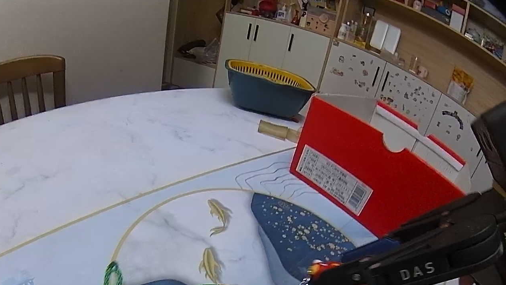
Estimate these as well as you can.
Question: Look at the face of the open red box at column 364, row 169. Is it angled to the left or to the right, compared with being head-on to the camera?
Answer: To the left.

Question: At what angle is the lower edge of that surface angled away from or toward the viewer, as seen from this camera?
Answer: Away from the viewer by 13 deg.

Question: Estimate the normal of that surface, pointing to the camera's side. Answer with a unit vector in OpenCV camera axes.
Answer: x=-0.59, y=0.19, z=-0.79

